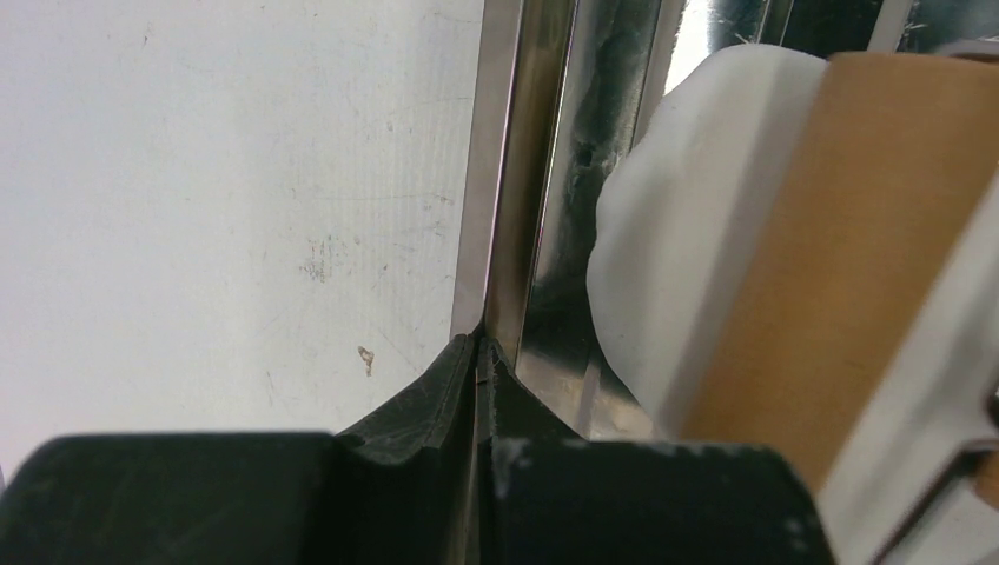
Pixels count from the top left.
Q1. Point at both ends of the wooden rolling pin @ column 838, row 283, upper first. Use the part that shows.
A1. column 953, row 57 and column 743, row 469

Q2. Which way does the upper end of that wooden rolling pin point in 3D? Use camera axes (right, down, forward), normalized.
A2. [0.19, -0.90, -0.39]

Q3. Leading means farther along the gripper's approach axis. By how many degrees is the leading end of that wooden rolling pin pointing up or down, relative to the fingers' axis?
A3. 63 degrees up.

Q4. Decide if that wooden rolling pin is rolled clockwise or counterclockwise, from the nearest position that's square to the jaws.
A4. Clockwise.

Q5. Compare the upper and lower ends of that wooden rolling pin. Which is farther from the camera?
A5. The lower end.

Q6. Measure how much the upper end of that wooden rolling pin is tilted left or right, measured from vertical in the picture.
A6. 27 degrees right.

